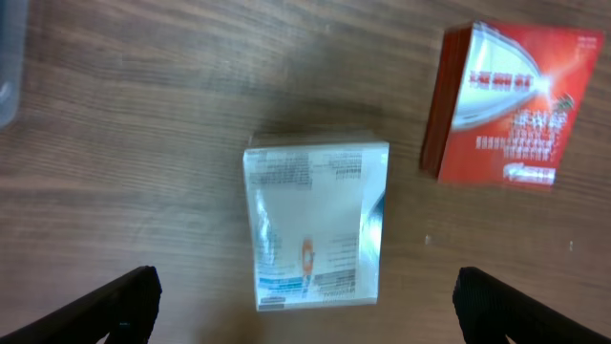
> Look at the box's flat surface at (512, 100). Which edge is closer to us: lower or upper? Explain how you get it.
Normal (right, down, forward): x=0.04, y=0.35, z=-0.94
Result: Upper
